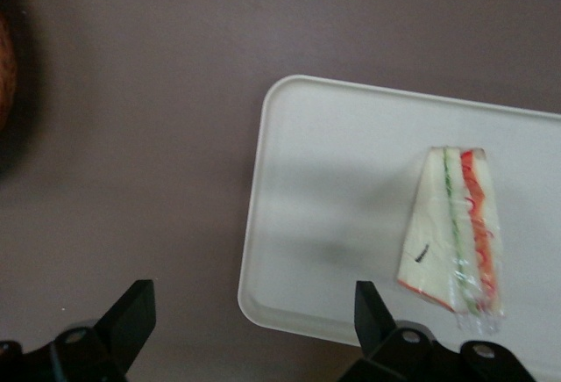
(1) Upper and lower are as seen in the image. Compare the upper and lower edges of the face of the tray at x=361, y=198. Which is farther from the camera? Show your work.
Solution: Normal (right, down, forward): x=-0.13, y=0.25, z=-0.96
Result: the lower edge
